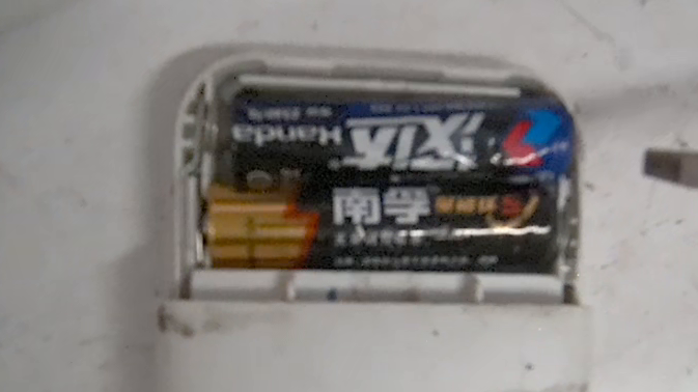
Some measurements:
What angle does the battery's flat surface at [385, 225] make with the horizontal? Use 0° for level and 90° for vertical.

1°

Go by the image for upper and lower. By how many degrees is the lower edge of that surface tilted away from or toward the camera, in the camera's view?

4° toward

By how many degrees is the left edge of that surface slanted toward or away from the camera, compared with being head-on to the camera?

6° toward

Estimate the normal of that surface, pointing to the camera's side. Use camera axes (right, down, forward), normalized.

(0.05, -0.11, -0.99)

